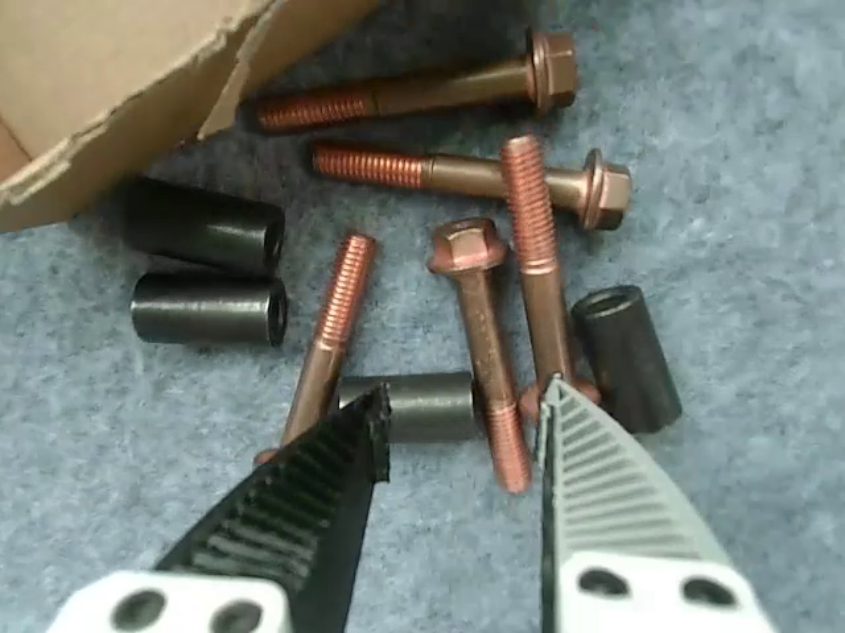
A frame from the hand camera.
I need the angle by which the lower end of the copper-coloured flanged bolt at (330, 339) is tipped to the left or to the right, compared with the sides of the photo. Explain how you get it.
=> Ends: lower (295, 448); upper (363, 234)
Result: 18° left
